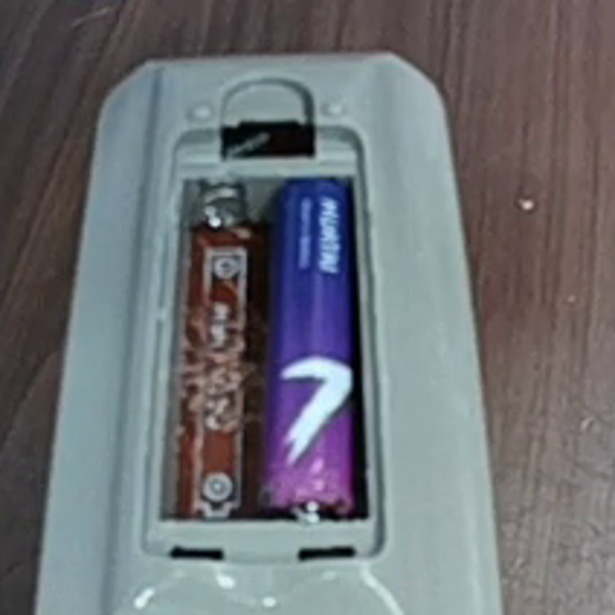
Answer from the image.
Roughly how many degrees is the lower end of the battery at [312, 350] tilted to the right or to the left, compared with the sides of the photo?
0 degrees.
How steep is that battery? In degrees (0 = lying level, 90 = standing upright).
7 degrees.
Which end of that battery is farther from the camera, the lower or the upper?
The upper end.
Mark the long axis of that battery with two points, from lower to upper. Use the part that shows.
[311, 520] and [311, 181]
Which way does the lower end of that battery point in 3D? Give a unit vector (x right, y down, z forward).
x=0.00, y=0.85, z=-0.53
